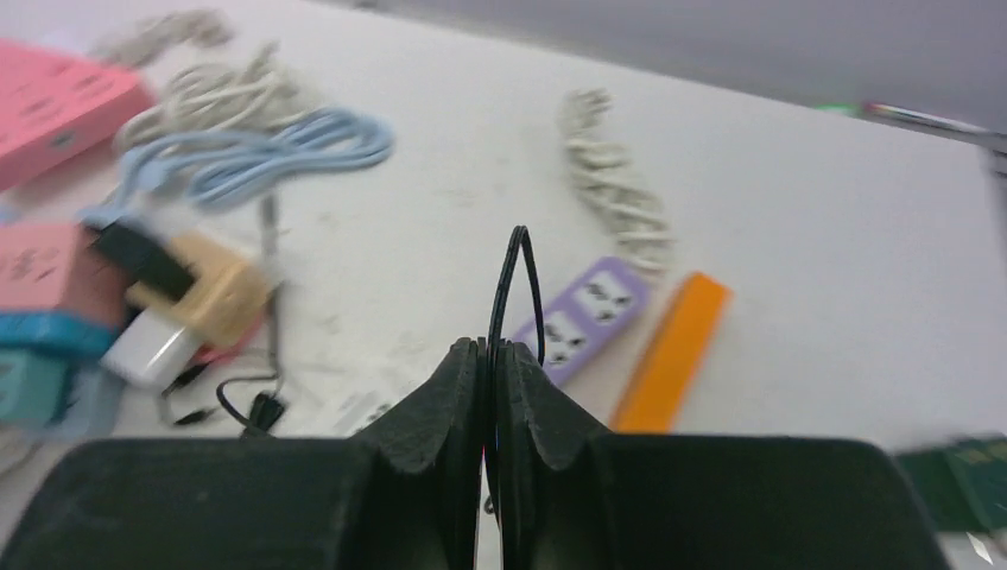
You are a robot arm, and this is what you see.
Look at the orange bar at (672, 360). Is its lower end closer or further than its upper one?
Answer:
Closer
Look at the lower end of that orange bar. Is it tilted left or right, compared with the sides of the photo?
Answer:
Left
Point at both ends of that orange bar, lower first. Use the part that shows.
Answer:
(631, 440) and (713, 279)
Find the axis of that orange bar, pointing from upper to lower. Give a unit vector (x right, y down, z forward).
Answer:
(-0.54, 0.75, -0.38)
